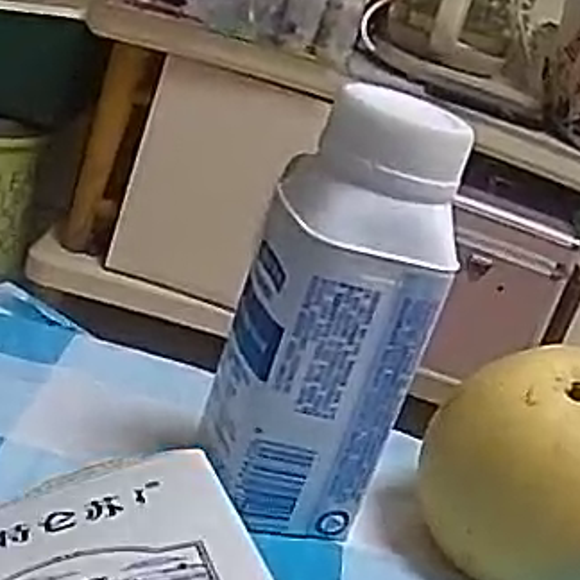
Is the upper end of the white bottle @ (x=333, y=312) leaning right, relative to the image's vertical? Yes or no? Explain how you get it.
Ends: upper (x=411, y=94); lower (x=255, y=532)
Result: Yes
